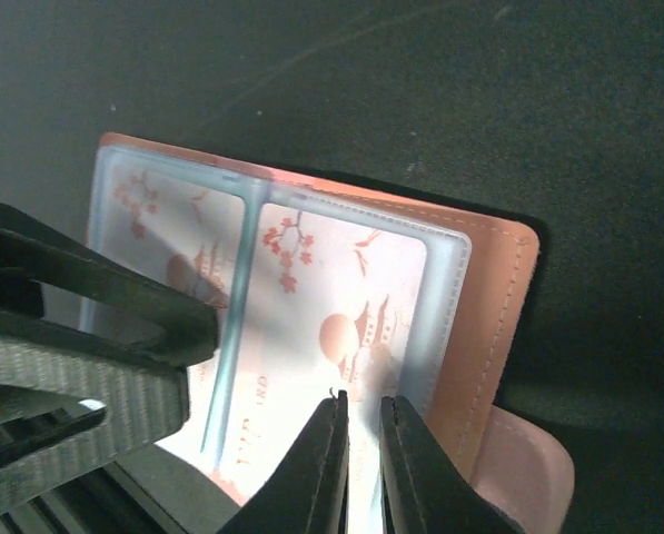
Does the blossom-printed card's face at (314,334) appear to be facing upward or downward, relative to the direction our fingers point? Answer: Upward.
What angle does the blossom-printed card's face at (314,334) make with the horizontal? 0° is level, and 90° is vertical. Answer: 1 deg.
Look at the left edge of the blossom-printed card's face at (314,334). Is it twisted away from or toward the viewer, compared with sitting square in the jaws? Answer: Away from the viewer.
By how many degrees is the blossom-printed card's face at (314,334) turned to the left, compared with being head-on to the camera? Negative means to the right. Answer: 35
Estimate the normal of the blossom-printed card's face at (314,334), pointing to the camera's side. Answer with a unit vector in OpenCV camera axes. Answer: (-0.53, 0.04, -0.85)
